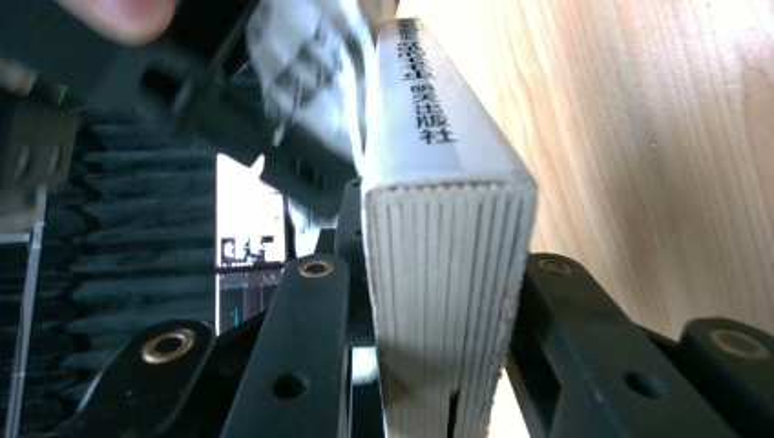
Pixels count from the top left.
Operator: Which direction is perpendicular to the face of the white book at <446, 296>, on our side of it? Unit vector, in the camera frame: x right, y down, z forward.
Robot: x=-0.03, y=0.50, z=-0.87
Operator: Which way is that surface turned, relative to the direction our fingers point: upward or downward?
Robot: down
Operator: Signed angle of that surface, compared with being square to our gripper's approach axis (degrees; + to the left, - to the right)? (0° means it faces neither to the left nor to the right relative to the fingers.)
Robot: 2
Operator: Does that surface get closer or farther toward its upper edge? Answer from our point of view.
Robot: closer
